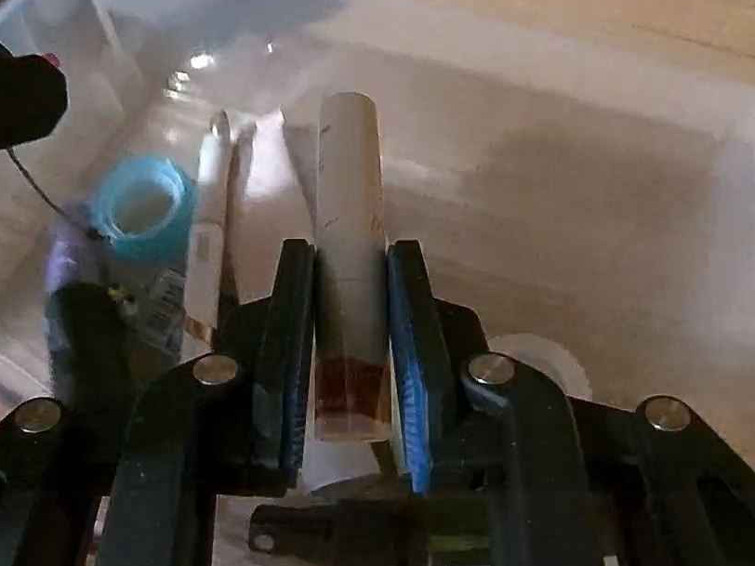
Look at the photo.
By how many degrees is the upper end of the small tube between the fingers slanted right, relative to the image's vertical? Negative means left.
-1
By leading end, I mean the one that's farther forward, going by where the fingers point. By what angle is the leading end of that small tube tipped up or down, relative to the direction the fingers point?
up by 39 deg
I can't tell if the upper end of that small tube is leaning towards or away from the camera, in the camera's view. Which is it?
away
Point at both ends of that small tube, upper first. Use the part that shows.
(347, 93) and (353, 441)
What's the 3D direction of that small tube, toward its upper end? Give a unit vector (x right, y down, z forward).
x=-0.04, y=-0.94, z=0.34
